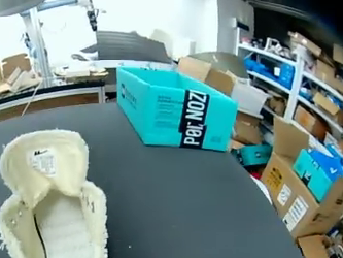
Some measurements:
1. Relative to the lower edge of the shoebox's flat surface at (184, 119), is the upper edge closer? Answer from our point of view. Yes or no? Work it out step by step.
Normal (right, down, forward): [0.35, 0.41, -0.84]
Result: Yes
